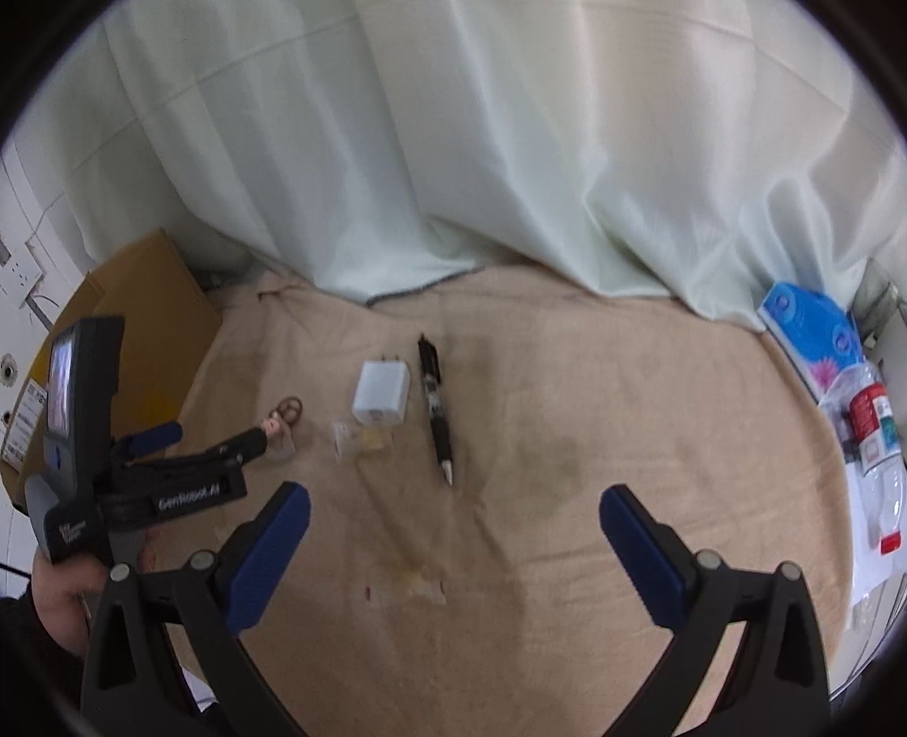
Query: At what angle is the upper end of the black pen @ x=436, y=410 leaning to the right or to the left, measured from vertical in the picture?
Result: 9° left
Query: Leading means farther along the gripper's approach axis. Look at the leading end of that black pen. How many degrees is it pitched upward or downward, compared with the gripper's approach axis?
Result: 38° up
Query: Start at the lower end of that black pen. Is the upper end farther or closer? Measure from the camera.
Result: farther
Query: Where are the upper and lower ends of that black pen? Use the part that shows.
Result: x=424, y=334 and x=449, y=485
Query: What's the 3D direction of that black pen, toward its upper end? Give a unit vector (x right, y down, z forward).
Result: x=-0.16, y=-0.76, z=0.63
